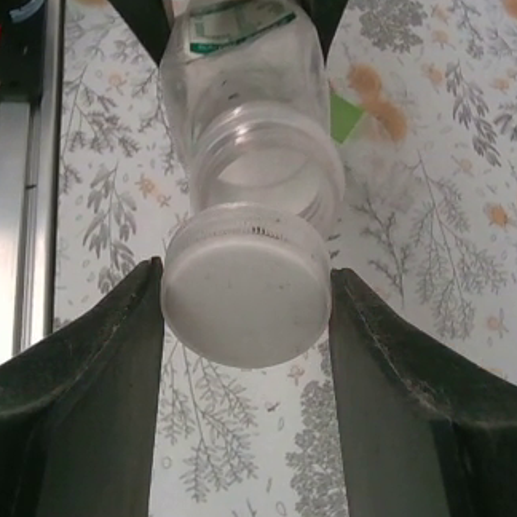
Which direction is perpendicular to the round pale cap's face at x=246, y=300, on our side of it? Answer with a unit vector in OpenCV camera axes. [-0.02, 0.53, -0.85]
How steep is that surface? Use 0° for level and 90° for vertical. 55°
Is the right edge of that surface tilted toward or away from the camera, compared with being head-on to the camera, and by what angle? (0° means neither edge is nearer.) toward by 2°
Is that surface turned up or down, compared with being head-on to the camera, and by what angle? down by 36°
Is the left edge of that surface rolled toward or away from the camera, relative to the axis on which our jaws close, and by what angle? away by 1°
